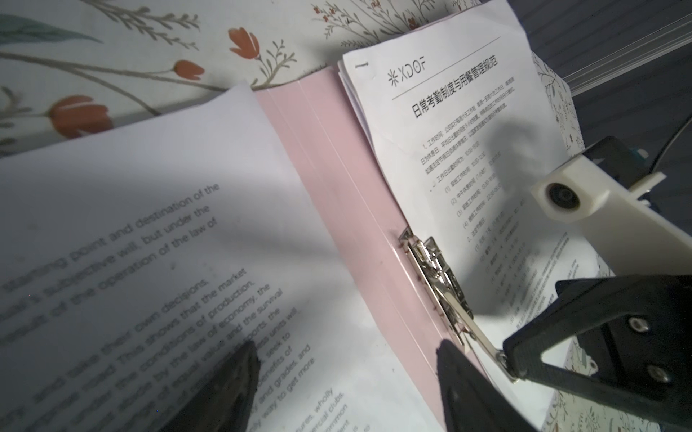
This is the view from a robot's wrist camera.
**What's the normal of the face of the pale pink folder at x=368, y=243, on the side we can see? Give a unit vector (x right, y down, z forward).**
(0.56, -0.19, -0.81)

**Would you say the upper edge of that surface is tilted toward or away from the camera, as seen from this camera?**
away

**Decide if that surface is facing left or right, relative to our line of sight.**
right

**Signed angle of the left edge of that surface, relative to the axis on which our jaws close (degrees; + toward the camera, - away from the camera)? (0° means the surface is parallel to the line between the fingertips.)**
34

